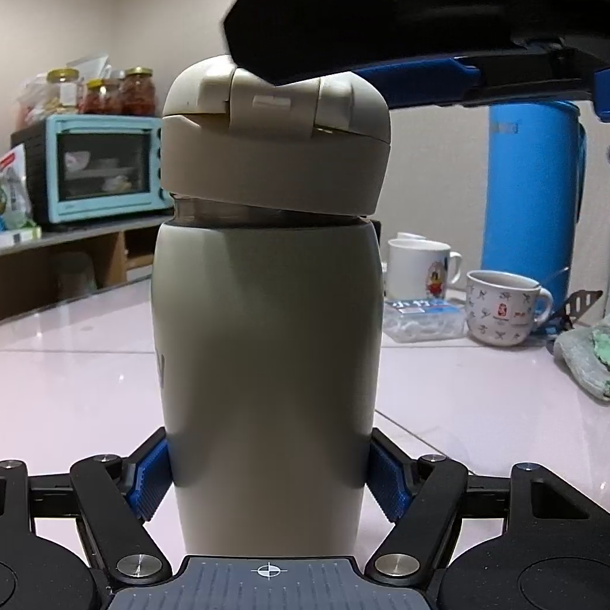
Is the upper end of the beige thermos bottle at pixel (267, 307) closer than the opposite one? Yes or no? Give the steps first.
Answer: Ends: upper (278, 57); lower (257, 557)
Axis, lower to upper (right, down, forward): [0.06, -0.98, -0.20]
Result: Yes
